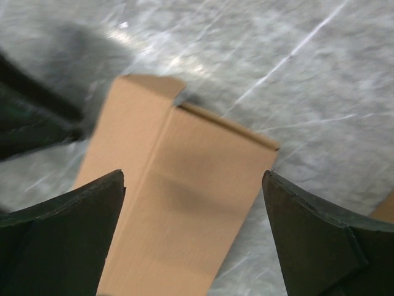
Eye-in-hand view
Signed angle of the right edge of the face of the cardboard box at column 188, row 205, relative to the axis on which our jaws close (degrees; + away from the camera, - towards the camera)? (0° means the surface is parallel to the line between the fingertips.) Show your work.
Normal (right, down, forward): (0.07, 0.20, -0.98)
Line between the fingertips: (1.00, 0.00, -0.03)
Result: 6

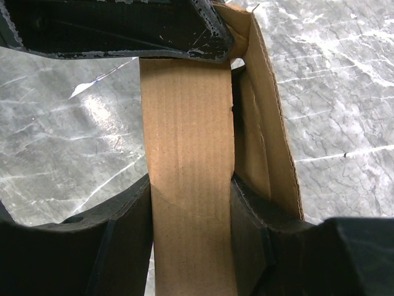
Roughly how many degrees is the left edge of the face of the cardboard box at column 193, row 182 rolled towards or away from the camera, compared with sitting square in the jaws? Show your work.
Normal (right, down, forward): (0.07, 0.01, -1.00)
Line between the fingertips: (1.00, 0.00, -0.03)
Result: Towards the camera by 6°

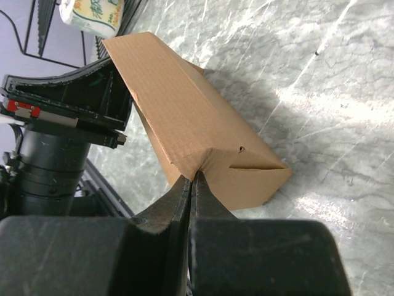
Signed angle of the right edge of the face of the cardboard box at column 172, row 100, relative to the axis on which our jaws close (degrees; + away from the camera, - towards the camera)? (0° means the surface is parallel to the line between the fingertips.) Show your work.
Normal (right, down, forward): (0.11, -0.72, -0.69)
Line between the fingertips: (1.00, 0.00, -0.03)
Result: 7

